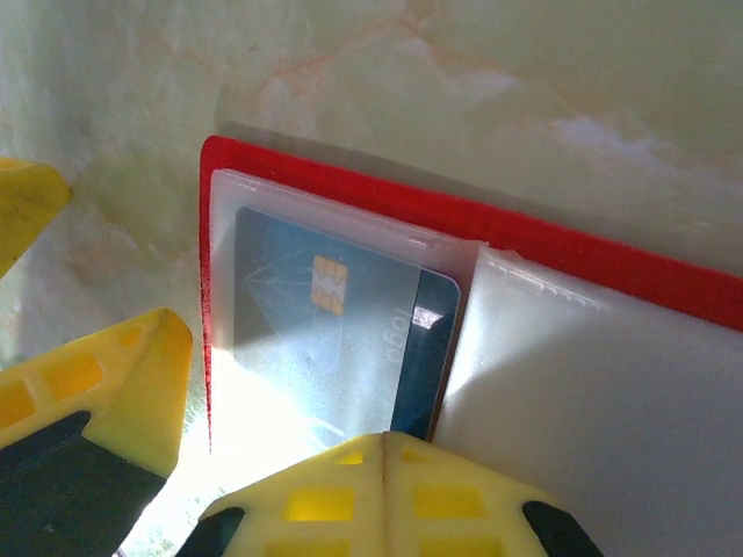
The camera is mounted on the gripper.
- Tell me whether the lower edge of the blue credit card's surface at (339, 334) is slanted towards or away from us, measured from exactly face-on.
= away from us
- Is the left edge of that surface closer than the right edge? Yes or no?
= no
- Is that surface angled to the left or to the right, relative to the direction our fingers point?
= to the left
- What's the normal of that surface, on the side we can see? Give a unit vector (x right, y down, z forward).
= [-0.58, 0.26, -0.77]
